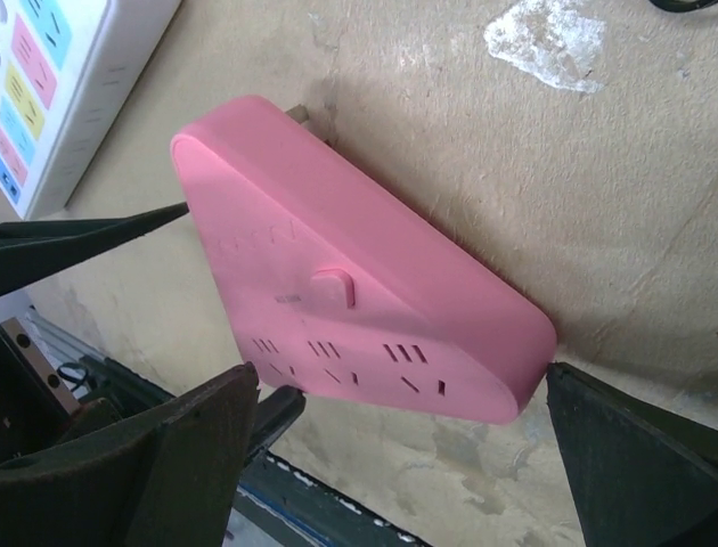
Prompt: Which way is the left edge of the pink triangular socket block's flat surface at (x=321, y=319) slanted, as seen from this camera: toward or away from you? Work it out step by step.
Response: Normal (right, down, forward): x=-0.60, y=0.57, z=-0.56
Result: away from me

